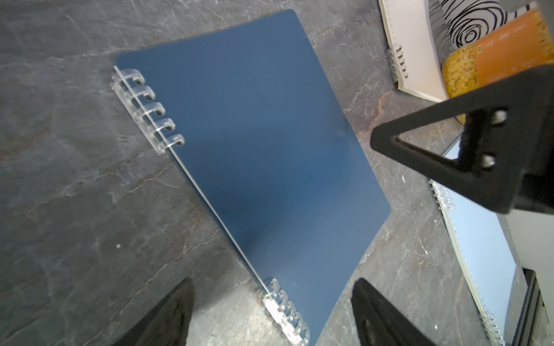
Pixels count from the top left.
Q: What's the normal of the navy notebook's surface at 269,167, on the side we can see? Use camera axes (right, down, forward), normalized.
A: [0.49, -0.18, -0.85]
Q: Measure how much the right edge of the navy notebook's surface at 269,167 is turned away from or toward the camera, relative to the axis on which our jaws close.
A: 29 degrees away from the camera
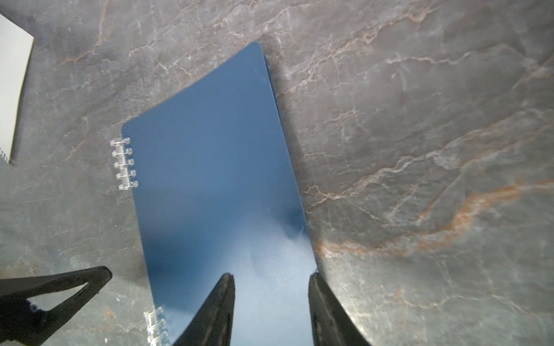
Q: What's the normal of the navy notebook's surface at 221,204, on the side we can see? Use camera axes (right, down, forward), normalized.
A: [-0.33, 0.04, -0.94]
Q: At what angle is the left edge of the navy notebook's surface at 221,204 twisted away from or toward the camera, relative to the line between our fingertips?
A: 21 degrees away from the camera
